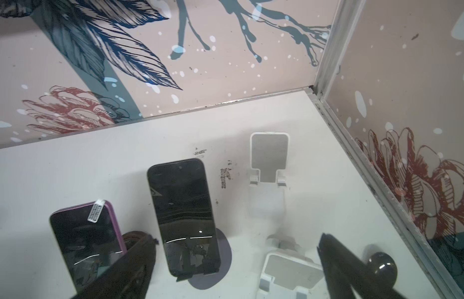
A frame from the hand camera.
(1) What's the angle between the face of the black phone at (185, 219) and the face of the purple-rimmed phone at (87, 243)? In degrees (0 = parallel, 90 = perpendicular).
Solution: 7 degrees
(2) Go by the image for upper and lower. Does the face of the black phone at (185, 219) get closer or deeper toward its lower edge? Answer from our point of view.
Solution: deeper
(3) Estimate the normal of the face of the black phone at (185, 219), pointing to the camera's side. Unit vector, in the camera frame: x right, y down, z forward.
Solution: [-0.02, 0.16, -0.99]
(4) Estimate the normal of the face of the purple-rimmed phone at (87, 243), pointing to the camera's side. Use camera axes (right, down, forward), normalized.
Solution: [0.09, 0.16, -0.98]
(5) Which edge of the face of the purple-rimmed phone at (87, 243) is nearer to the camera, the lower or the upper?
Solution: the upper edge
